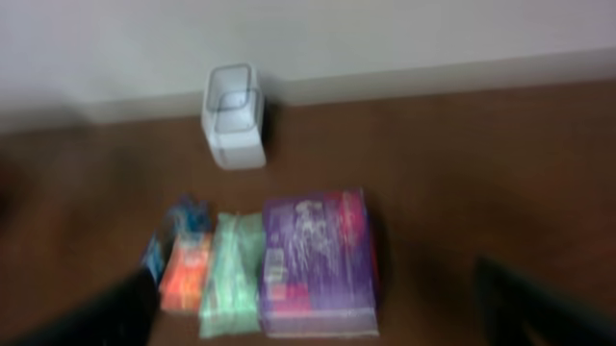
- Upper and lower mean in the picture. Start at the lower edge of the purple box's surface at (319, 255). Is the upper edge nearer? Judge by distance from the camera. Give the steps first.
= Normal (right, down, forward): [-0.19, -0.54, -0.82]
Result: No
